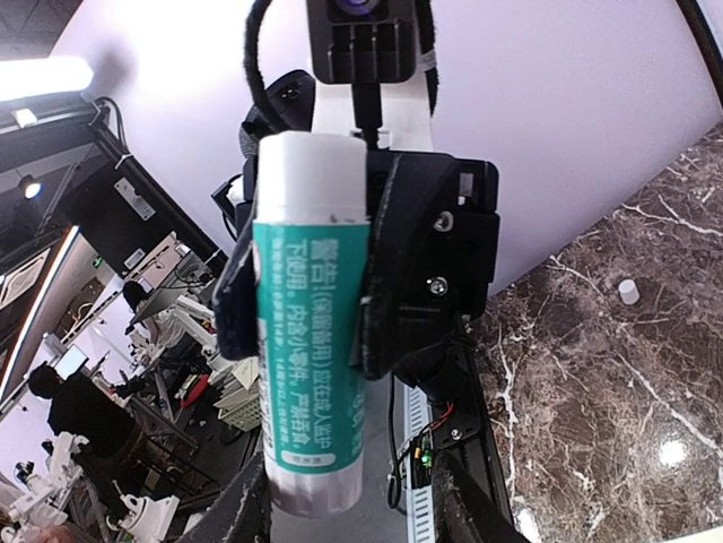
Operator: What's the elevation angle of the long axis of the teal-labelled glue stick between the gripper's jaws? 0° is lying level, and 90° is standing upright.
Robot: 47°
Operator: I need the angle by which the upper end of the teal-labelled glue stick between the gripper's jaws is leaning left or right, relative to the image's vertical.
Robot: 0°
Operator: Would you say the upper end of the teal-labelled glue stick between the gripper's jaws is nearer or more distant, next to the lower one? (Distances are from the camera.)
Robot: Nearer
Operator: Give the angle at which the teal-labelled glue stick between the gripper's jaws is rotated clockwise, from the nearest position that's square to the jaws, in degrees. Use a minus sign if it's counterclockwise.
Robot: 2
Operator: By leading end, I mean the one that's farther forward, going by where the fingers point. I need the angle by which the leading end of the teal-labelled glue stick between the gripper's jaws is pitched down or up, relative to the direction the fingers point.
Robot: Up by 74°
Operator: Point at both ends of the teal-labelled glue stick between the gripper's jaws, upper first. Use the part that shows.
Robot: (312, 131) and (315, 517)
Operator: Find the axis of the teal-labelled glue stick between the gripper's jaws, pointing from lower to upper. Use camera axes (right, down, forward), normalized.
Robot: (0.03, -0.99, -0.17)
